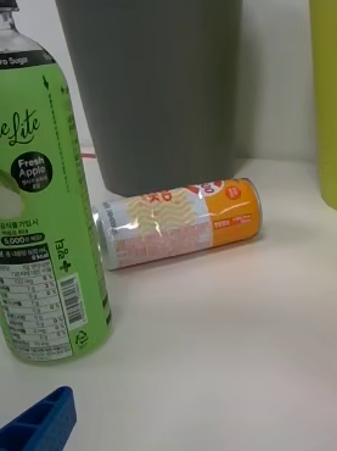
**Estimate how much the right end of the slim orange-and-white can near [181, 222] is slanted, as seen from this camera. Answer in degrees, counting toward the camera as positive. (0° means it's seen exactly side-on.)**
-15

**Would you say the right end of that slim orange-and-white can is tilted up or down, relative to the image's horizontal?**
Up

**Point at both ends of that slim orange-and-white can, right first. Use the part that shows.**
[261, 207] and [98, 237]

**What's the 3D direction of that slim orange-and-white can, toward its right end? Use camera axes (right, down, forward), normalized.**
(0.96, -0.19, 0.22)

